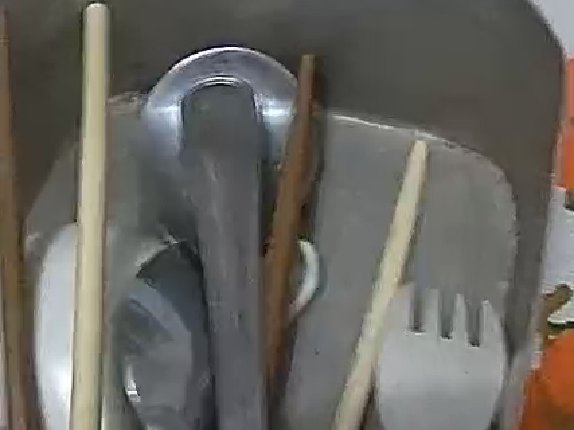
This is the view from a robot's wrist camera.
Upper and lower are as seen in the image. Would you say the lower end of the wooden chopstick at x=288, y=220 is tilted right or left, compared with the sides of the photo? Left.
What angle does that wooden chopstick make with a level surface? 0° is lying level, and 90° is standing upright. 6°.
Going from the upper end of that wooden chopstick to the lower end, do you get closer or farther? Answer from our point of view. Closer.
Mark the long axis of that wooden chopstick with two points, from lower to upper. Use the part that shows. x=261, y=387 and x=309, y=53
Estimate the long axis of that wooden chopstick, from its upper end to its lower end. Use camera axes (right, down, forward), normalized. (-0.13, 0.89, -0.43)
